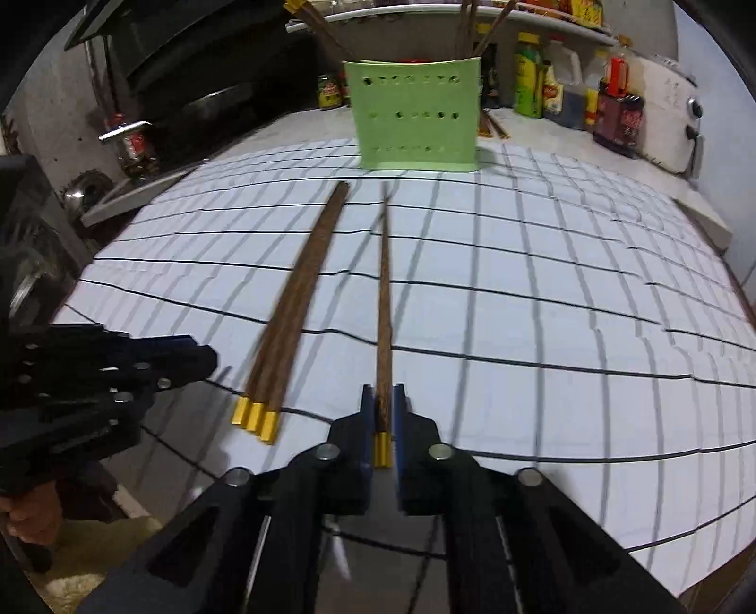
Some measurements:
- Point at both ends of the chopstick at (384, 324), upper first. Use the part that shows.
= (385, 182) and (383, 467)
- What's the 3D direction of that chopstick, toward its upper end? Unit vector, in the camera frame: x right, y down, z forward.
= (0.02, -0.74, 0.67)
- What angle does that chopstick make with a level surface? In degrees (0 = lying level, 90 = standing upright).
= 1 degree.
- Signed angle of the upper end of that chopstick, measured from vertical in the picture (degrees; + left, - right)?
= -1
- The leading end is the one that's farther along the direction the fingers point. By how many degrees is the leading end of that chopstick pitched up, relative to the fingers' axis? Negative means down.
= 36
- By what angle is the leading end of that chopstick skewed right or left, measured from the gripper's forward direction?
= Right by 1 degree.
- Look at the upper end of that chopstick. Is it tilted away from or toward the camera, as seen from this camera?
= Away from the camera.
